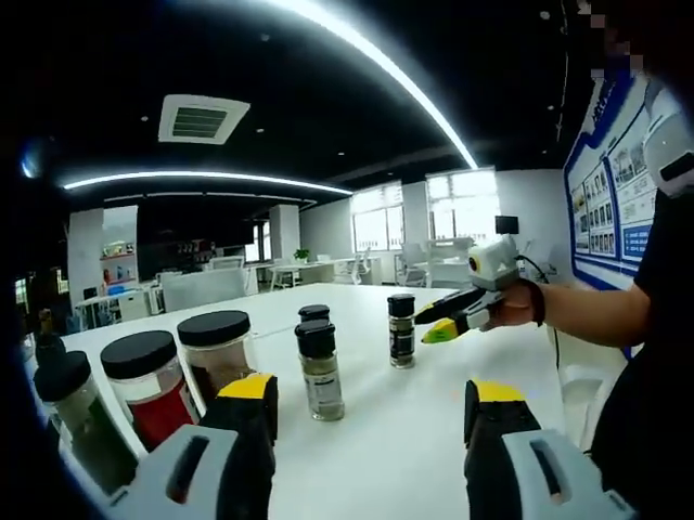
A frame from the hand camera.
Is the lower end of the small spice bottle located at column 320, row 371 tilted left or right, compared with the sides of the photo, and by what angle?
9 degrees right
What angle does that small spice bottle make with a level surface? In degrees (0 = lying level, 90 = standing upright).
88 degrees
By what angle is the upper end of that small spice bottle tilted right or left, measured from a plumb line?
0 degrees
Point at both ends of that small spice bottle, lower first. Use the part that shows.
column 329, row 420 and column 313, row 320
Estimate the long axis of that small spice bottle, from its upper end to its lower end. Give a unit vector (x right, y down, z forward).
[0.08, 1.00, 0.00]
